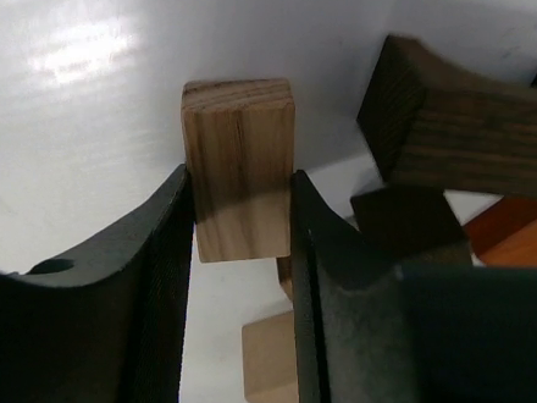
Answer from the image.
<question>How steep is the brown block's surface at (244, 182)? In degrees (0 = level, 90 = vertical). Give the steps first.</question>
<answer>Normal (right, down, forward): (0.10, 0.67, -0.74)
Up: (0.08, 0.69, -0.72)
Result: 2°</answer>
